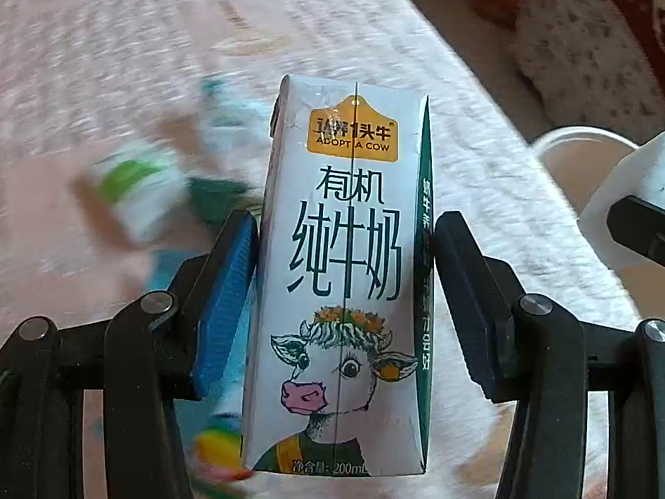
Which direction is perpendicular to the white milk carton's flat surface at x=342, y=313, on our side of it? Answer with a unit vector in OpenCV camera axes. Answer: x=0.11, y=-0.20, z=-0.97
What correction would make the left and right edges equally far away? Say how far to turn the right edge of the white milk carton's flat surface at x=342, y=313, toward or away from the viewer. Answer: turn it 7 deg toward the viewer
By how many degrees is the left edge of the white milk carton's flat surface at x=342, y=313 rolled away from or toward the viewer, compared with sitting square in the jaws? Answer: 7 deg toward the viewer
